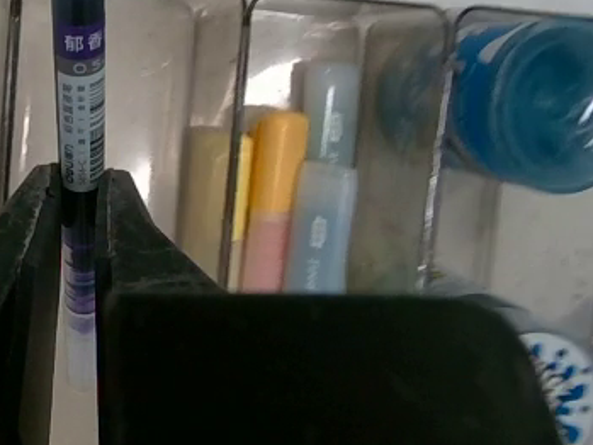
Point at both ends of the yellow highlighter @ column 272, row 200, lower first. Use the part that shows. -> column 259, row 293 and column 284, row 110
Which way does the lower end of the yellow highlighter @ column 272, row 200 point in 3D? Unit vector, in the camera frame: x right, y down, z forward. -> [-0.15, 0.97, 0.18]
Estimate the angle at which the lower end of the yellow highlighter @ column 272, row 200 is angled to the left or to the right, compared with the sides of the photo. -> 8° to the left.
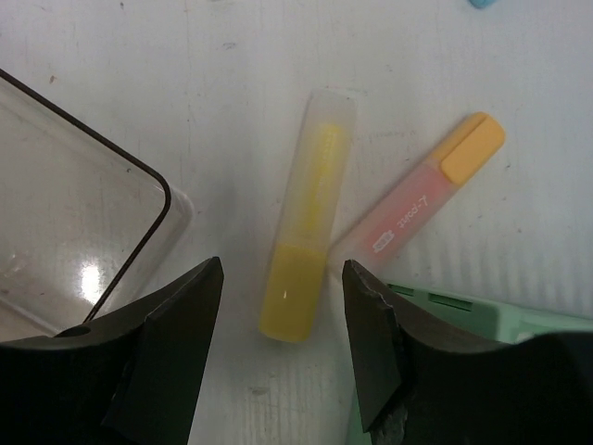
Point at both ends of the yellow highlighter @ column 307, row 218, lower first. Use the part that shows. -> column 282, row 340 and column 332, row 93
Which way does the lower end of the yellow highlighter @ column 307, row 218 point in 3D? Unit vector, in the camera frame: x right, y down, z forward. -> [-0.20, 0.96, -0.21]
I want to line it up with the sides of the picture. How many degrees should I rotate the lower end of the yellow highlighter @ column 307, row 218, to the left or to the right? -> Turn it 11° to the right.
